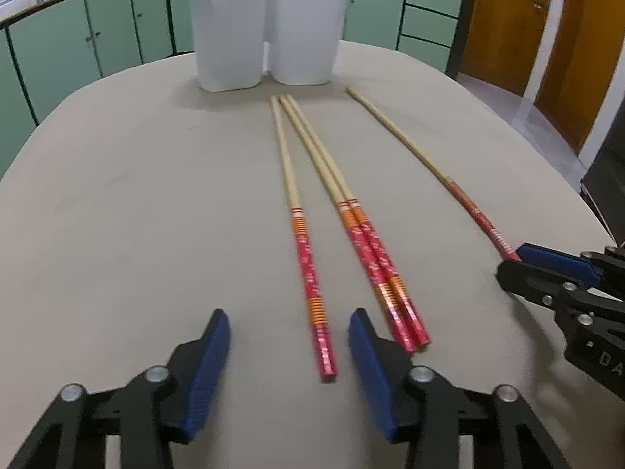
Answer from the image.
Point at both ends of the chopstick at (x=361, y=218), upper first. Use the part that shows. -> (x=287, y=95) and (x=425, y=346)
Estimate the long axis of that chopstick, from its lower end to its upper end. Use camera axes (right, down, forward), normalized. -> x=-0.29, y=-0.74, z=0.61
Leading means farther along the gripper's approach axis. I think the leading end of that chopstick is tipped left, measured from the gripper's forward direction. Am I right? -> Yes.
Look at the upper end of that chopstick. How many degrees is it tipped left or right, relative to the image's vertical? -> Left by 29 deg.
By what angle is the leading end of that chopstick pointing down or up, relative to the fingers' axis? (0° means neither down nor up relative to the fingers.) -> Up by 36 deg.
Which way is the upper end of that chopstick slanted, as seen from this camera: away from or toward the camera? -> Away.
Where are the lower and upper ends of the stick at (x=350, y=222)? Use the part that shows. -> (x=409, y=353) and (x=281, y=96)
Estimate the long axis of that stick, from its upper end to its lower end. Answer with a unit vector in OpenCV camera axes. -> x=0.28, y=0.74, z=-0.61
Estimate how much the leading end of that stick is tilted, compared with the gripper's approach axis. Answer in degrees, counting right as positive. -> -17
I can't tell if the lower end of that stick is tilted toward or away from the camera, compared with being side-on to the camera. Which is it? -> Toward.
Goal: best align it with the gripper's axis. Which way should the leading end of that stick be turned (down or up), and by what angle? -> Turn it down by 36 deg.
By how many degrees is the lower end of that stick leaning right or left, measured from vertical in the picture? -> Right by 26 deg.
